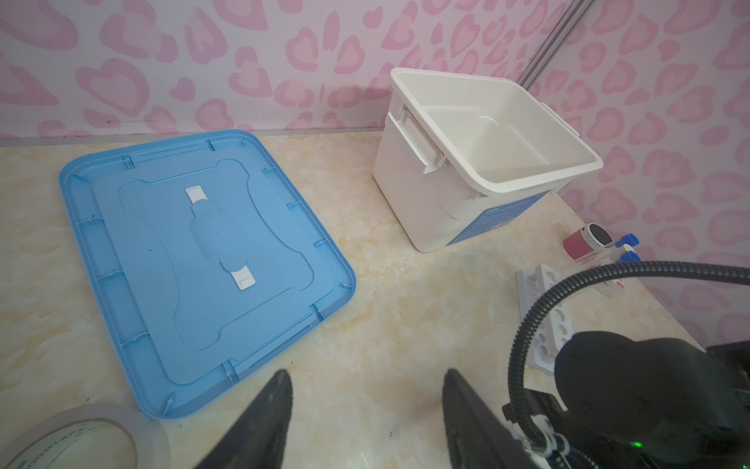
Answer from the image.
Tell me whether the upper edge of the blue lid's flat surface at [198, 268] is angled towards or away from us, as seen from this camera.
away
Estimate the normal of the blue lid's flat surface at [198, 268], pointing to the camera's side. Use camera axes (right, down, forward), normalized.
[0.32, -0.57, -0.76]
